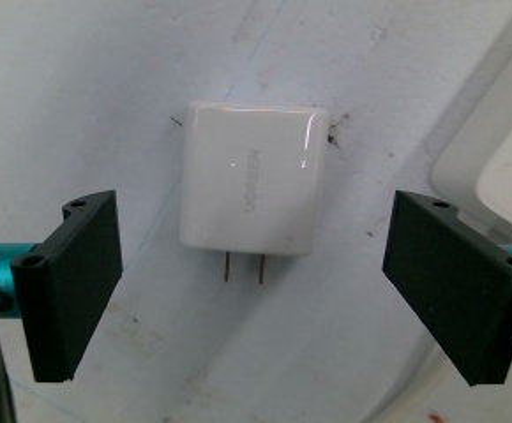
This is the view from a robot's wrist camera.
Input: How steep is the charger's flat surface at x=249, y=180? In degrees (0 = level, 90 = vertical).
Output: 1°
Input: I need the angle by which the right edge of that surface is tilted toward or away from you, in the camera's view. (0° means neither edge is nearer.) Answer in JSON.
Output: {"direction": "none", "degrees": 0}
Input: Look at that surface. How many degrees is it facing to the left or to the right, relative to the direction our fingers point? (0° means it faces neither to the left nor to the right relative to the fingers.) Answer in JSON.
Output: {"direction": "left", "degrees": 4}
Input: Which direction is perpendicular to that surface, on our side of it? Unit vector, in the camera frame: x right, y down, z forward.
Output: x=0.02, y=0.21, z=-0.98
